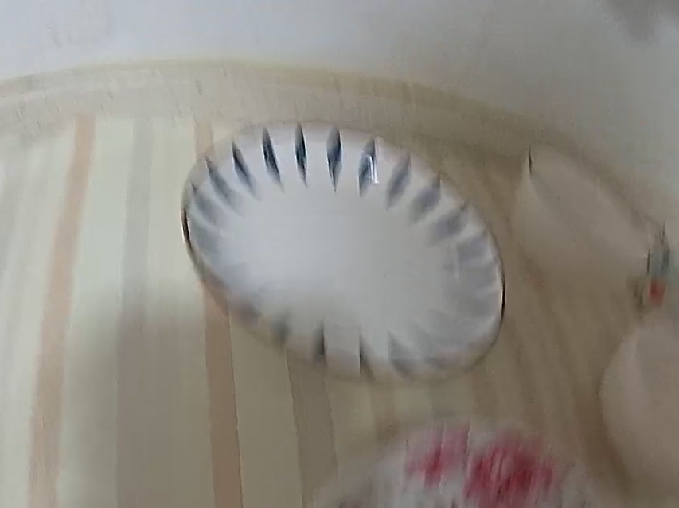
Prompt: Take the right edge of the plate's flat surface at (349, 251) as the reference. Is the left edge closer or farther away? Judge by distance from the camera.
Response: closer

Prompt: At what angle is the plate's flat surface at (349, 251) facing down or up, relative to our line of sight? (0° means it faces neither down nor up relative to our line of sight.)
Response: up by 42°

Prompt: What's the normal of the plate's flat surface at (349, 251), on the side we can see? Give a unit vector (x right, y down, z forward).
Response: x=0.30, y=-0.63, z=-0.71

